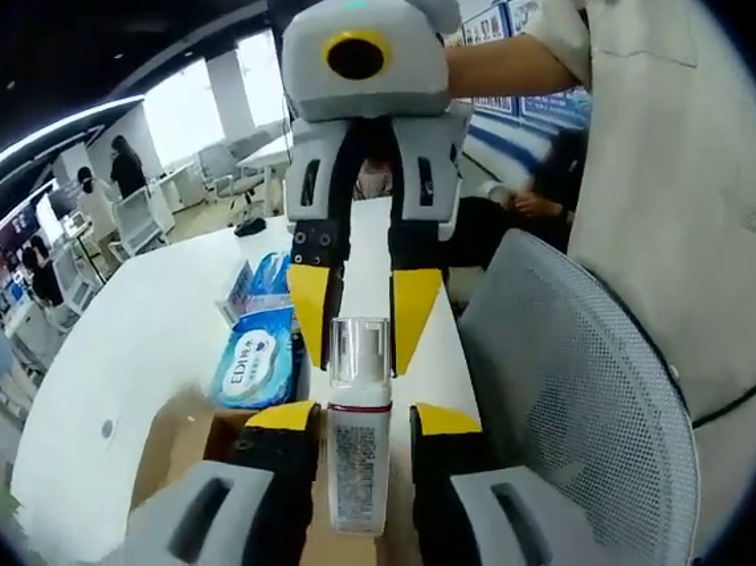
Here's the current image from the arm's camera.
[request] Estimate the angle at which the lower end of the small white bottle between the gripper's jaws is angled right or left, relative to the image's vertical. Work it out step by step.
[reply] Ends: lower <355, 535>; upper <359, 318>
Result: 1° left
